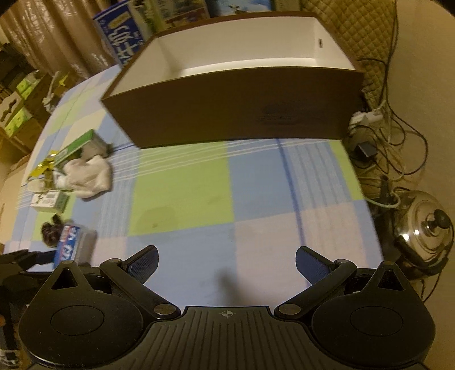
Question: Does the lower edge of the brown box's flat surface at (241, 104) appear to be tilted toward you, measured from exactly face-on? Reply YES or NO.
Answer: NO

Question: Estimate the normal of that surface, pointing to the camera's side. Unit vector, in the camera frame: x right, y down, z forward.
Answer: x=-0.09, y=0.89, z=-0.45

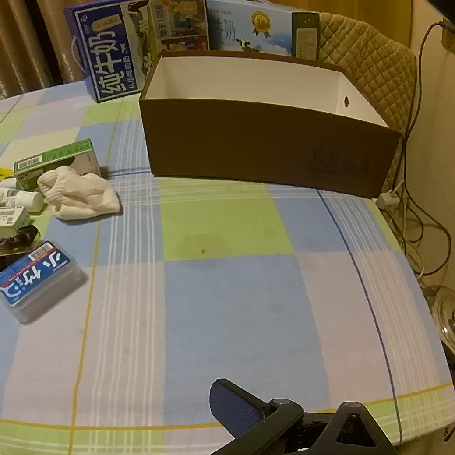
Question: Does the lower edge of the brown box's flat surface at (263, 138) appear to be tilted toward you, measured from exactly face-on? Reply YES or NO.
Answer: NO

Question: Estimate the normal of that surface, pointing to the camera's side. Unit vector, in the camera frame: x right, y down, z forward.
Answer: x=-0.02, y=0.72, z=-0.69

